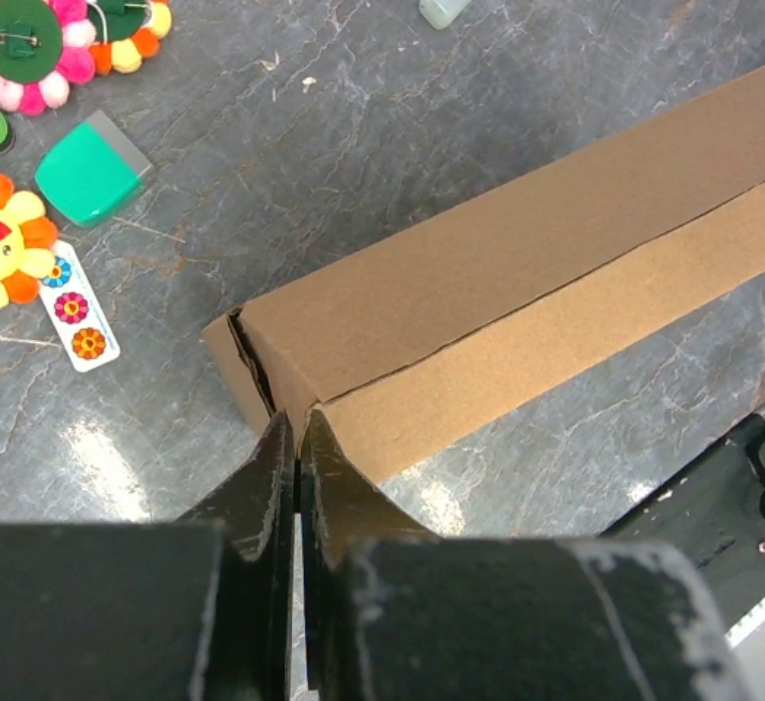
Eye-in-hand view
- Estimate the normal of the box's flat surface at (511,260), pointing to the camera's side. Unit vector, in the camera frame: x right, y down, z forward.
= x=-0.17, y=-0.77, z=-0.62
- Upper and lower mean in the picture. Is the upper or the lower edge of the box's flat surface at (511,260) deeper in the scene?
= the upper edge
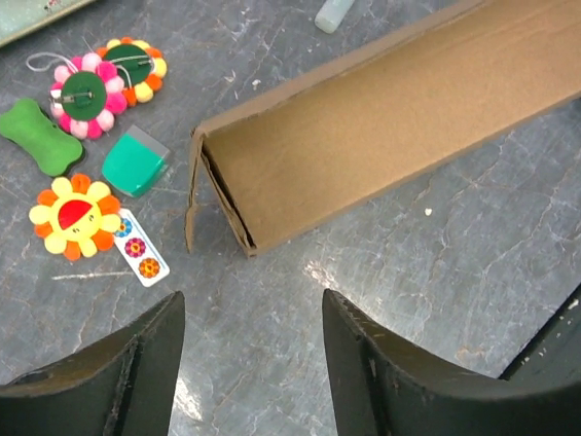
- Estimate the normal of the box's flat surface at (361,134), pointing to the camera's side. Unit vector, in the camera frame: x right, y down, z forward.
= x=0.09, y=-0.07, z=-0.99
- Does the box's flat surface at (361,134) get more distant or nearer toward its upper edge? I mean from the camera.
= more distant
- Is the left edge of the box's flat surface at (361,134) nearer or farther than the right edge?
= nearer
